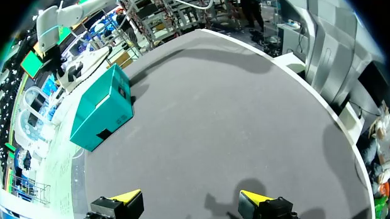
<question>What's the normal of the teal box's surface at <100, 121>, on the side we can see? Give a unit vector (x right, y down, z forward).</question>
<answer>(0.43, 0.62, -0.65)</answer>
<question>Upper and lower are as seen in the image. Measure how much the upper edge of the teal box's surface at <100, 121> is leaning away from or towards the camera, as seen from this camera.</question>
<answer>Towards by 41°</answer>
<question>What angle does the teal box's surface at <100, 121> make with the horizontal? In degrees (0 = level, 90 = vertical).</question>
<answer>90°</answer>
